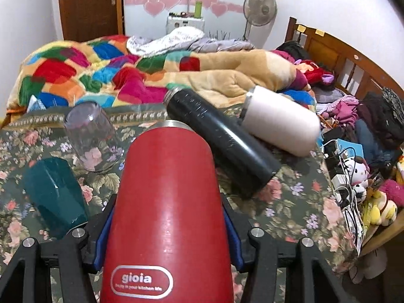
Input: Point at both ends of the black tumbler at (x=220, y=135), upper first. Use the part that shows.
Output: (x=170, y=88) and (x=265, y=185)
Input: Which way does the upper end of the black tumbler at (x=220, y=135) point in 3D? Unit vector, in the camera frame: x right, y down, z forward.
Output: (-0.60, -0.69, 0.41)
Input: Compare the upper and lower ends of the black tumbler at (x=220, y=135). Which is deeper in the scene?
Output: the upper end
